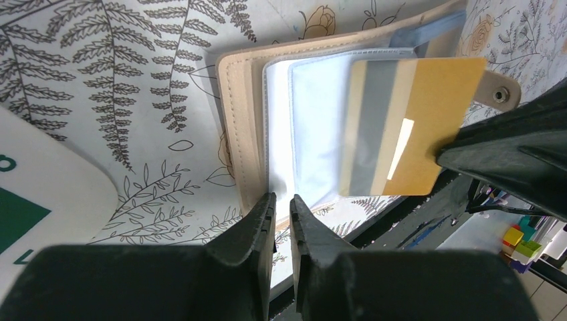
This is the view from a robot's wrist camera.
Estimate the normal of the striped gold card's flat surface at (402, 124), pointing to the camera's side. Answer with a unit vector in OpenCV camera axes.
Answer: x=-0.14, y=0.64, z=-0.76
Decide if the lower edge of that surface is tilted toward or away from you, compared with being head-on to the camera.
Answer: Away
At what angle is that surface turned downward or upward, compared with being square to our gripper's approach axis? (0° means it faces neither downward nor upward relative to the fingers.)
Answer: Up by 9°
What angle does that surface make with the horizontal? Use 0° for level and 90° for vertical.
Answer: 43°
